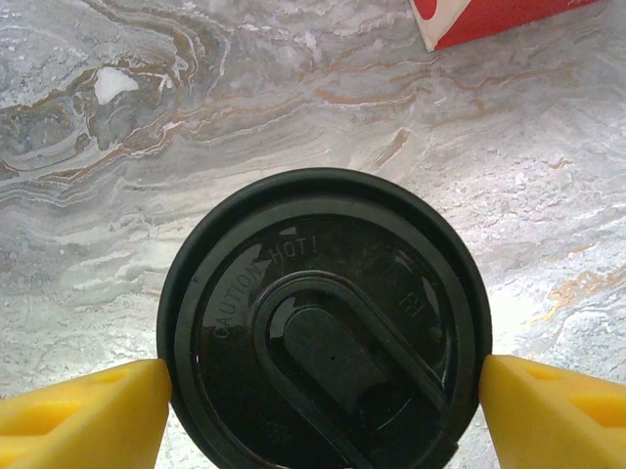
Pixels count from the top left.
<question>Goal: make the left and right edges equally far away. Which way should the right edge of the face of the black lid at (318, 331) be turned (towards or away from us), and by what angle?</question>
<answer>turn it 2 degrees away from us</answer>
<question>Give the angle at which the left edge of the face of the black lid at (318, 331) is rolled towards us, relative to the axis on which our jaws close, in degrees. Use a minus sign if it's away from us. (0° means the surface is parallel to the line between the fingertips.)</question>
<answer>-1</answer>
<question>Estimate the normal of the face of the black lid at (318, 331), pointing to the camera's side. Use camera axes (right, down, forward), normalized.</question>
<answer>x=-0.04, y=-0.04, z=-1.00</answer>
